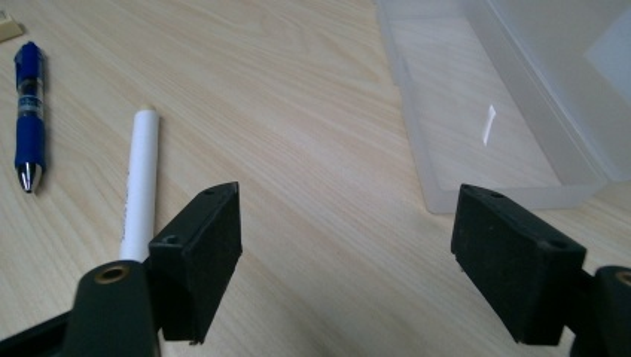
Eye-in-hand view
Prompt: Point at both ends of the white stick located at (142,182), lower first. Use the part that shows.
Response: (136,261) and (148,105)

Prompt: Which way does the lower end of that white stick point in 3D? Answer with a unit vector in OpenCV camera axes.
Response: x=0.24, y=0.78, z=-0.58

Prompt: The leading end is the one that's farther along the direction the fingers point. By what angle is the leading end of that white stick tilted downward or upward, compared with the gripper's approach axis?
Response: 36° up

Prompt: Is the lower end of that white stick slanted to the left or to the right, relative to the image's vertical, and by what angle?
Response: 5° left

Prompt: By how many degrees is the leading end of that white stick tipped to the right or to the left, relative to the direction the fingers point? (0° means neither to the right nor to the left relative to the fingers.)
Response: 17° left

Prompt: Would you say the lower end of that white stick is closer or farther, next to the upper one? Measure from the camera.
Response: closer

